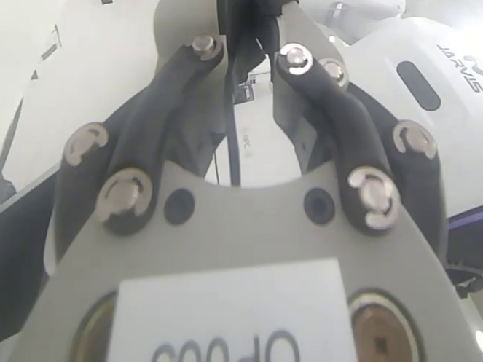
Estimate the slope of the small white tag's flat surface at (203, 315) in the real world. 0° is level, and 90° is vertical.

87°

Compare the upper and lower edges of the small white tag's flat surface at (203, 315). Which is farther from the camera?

upper

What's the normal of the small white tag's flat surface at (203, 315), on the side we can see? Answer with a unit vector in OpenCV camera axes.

[-0.06, -0.54, -0.84]

